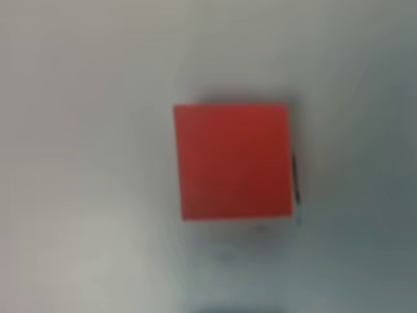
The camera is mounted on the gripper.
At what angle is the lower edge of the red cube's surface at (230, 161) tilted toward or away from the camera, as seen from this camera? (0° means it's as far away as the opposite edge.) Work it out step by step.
Normal (right, down, forward): (-0.01, -0.03, -1.00)
Result: toward by 1°
